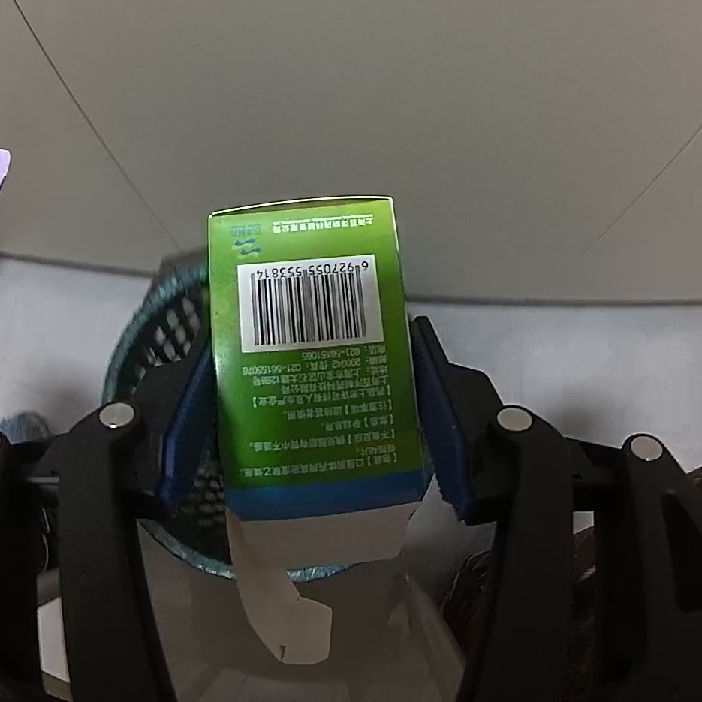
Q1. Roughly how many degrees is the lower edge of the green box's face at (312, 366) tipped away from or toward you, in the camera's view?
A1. toward me by 2°

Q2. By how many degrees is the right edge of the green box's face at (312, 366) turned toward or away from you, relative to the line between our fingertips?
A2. away from me by 3°

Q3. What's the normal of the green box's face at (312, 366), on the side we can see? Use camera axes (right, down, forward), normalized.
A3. [0.11, -0.07, -0.99]

